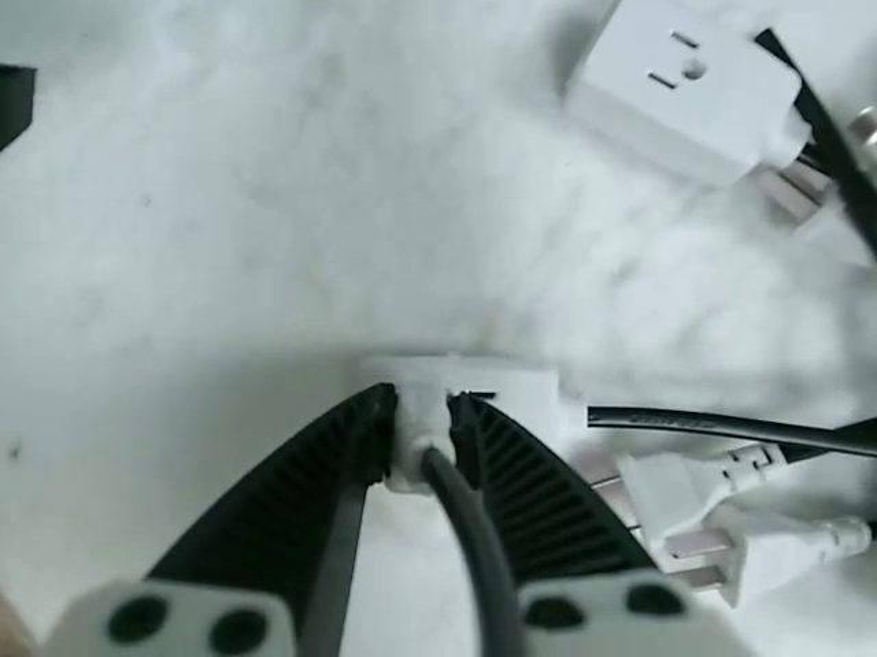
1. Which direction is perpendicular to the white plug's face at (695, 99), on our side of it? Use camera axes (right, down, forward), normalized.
(-0.02, -0.02, -1.00)
